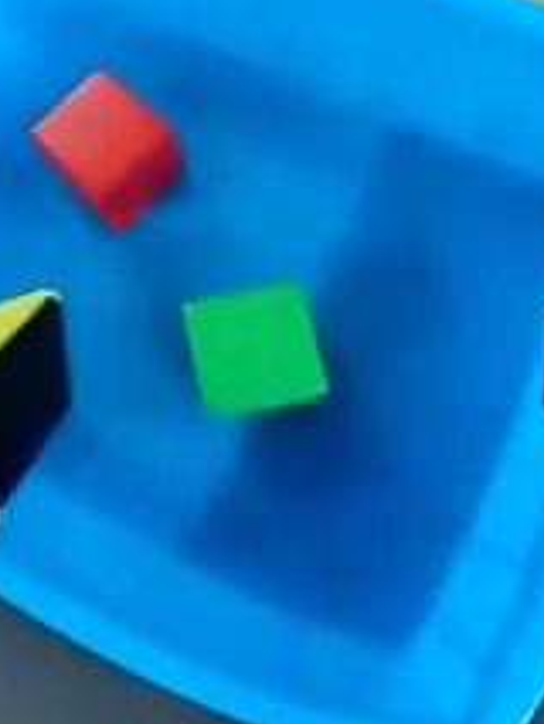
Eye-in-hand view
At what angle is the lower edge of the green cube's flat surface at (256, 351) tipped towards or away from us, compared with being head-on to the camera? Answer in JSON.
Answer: {"direction": "towards", "degrees": 4}
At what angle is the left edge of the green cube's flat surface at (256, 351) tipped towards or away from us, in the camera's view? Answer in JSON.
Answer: {"direction": "none", "degrees": 0}
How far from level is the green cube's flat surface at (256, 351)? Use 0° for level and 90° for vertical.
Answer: 6°
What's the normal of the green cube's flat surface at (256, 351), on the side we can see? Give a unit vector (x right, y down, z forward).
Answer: (0.02, -0.06, -1.00)
